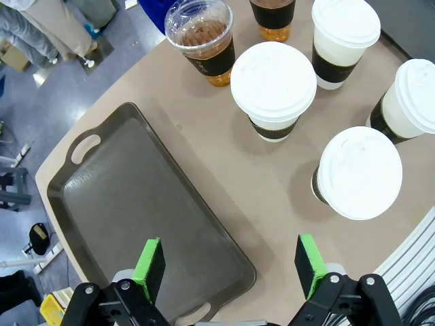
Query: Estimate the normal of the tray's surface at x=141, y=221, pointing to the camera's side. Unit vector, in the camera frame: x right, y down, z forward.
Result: [-0.22, -0.16, -0.96]
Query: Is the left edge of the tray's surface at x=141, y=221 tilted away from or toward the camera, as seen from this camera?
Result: Away.
